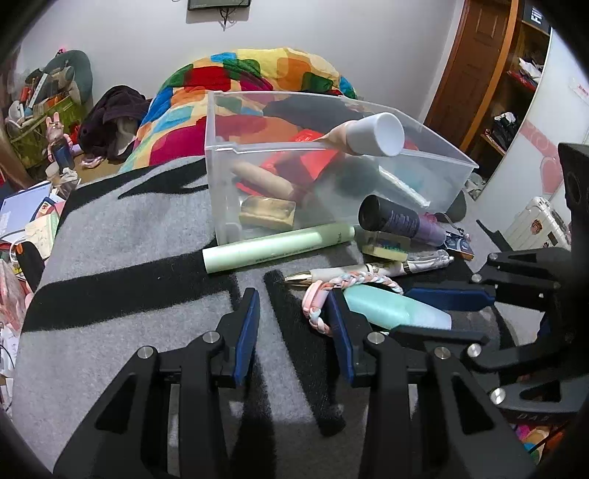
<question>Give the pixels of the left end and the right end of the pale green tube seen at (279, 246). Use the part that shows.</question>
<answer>(204, 263) and (353, 228)</answer>
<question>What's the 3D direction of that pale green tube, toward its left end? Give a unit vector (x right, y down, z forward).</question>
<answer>x=-0.92, y=0.21, z=-0.34</answer>
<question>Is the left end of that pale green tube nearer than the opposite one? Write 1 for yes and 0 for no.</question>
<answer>1</answer>
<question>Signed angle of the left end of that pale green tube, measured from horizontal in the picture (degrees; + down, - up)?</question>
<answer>13</answer>
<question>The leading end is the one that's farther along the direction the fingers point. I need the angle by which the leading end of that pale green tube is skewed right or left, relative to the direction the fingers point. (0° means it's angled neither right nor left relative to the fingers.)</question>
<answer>68° right</answer>
